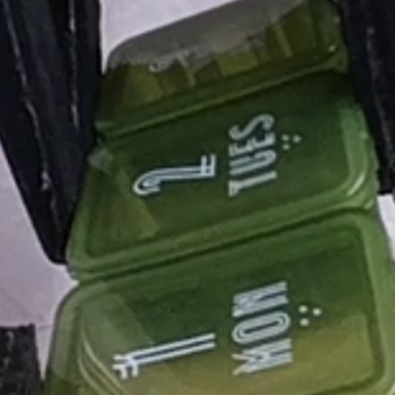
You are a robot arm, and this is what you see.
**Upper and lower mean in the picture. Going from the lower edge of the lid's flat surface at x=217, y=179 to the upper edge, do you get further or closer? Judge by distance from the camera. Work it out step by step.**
Normal (right, down, forward): x=-0.36, y=-0.70, z=-0.62
Result: further

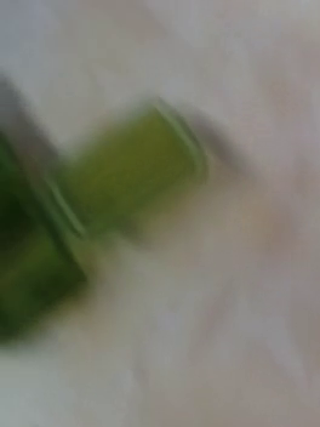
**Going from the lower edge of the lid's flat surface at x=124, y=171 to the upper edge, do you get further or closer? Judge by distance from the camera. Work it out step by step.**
Normal (right, down, forward): x=-0.26, y=-0.46, z=-0.85
Result: further

